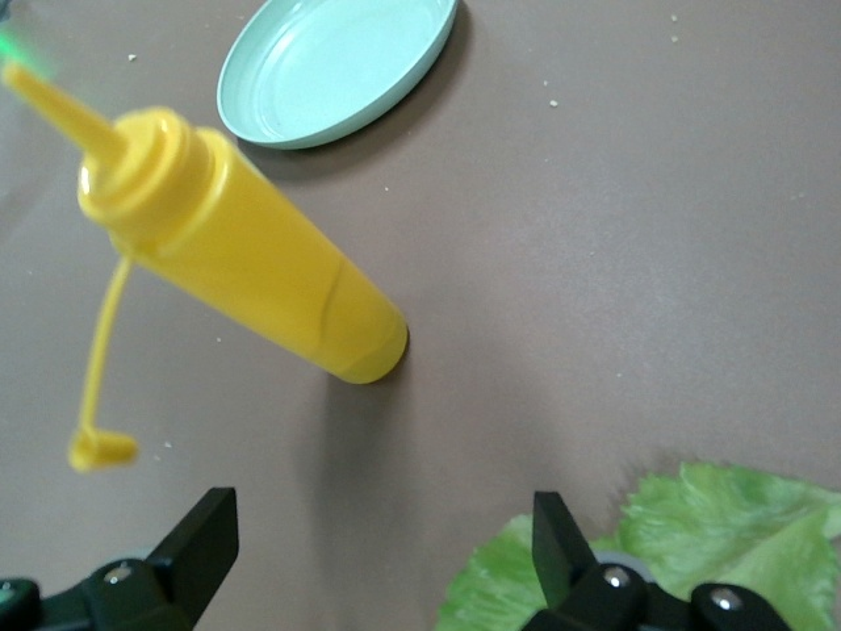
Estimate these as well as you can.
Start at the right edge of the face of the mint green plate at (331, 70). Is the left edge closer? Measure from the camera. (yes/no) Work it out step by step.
Normal (right, down, forward): x=-0.40, y=-0.40, z=-0.83
Result: No.
